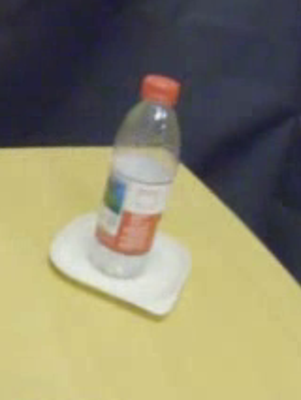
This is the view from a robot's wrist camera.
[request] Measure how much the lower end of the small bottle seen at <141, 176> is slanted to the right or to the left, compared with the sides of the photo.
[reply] 13° left
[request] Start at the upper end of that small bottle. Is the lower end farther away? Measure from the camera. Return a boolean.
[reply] True
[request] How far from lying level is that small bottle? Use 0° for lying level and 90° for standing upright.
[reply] 80°
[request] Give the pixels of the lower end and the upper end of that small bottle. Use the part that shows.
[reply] <113, 277> and <161, 75>
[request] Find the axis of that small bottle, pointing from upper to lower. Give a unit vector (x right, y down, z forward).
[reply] [-0.26, 0.92, 0.30]
